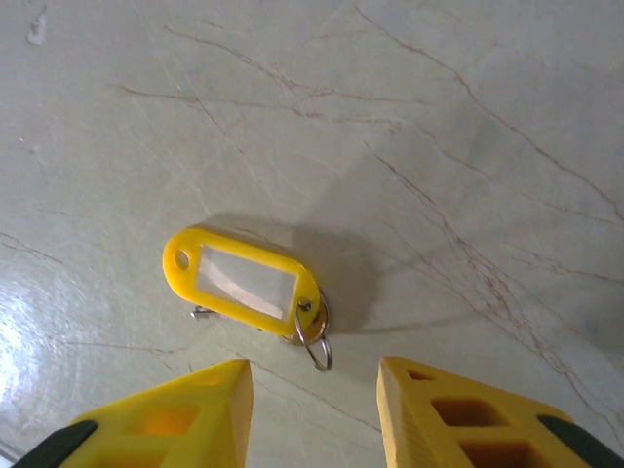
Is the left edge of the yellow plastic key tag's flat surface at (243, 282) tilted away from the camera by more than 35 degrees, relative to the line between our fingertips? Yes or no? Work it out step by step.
Normal (right, down, forward): [-0.27, 0.23, -0.94]
Line between the fingertips: [1.00, -0.01, 0.00]
Result: no
